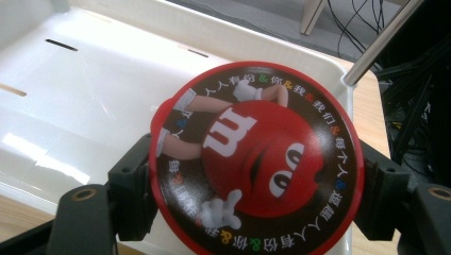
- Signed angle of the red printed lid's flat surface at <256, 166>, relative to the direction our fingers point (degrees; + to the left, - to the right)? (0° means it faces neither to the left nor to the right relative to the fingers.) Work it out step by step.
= Normal (right, down, forward): (0.00, -0.24, -0.97)
Fingers: (-0.01, -0.31, 0.95)
Result: 1
